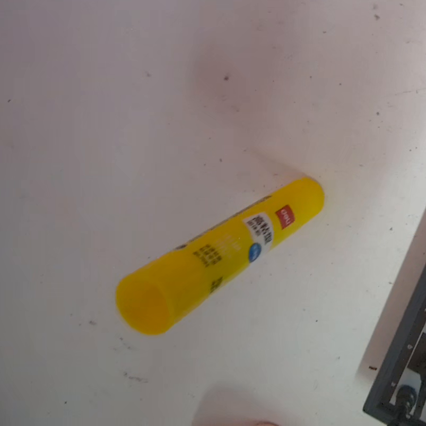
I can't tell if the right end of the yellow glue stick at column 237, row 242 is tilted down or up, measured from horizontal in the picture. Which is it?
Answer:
Up.
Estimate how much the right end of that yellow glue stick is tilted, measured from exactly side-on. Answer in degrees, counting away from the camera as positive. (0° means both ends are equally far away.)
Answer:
39
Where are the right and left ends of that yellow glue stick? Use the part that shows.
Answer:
column 320, row 186 and column 123, row 319
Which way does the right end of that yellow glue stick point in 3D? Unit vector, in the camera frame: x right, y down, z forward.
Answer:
(0.70, -0.39, 0.60)
